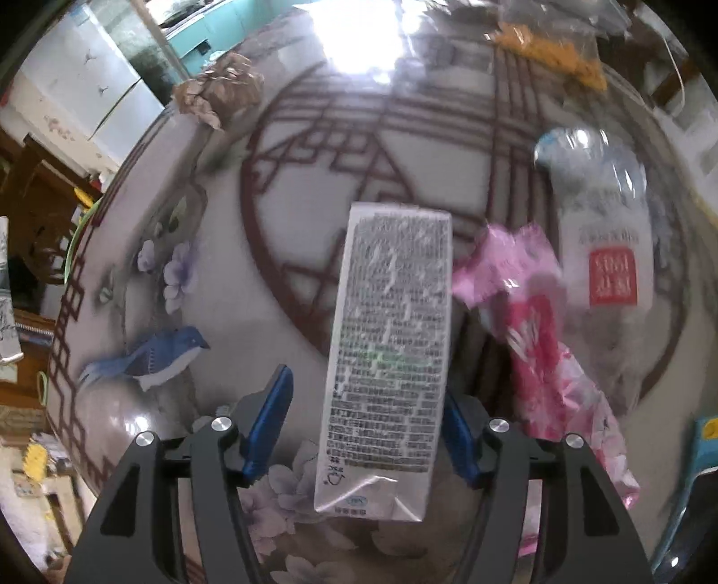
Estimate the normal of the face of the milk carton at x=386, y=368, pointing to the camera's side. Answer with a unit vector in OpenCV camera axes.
x=-0.12, y=-0.27, z=-0.96
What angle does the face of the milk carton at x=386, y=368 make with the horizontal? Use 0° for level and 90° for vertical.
1 degree
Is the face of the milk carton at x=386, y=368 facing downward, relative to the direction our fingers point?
no
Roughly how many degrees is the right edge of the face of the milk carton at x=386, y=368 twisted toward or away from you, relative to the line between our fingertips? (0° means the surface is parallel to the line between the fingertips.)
toward me by 7 degrees
